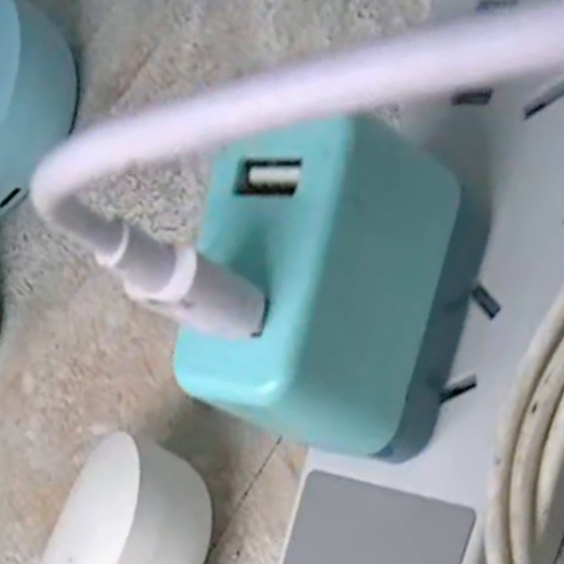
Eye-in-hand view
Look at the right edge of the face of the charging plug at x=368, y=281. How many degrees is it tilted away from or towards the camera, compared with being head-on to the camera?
away from the camera by 52°
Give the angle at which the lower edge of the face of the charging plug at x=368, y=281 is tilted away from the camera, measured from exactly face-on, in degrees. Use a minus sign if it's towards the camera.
6
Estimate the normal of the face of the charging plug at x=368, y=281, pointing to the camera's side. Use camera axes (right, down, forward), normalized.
[0.74, 0.05, -0.67]
